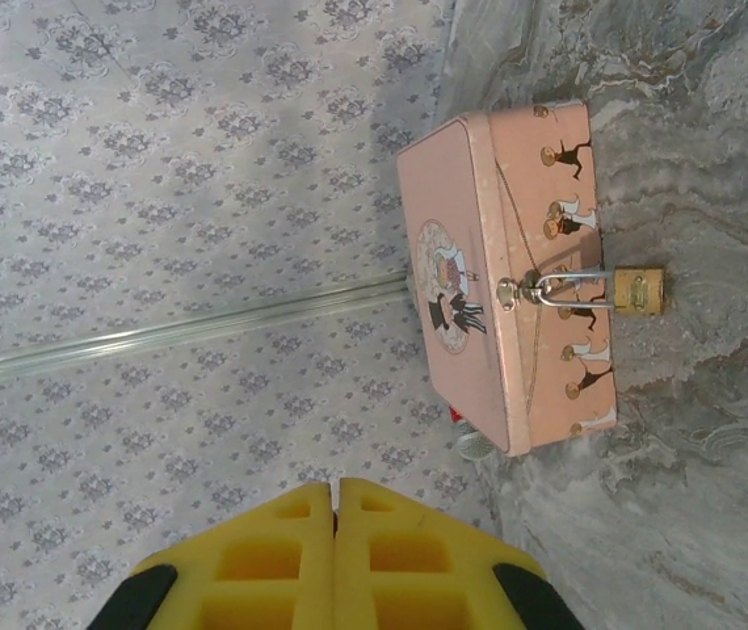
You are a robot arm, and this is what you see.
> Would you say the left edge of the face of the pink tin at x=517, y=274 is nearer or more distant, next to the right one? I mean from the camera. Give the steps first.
Normal (right, down, forward): x=0.25, y=0.13, z=-0.96
Result: nearer
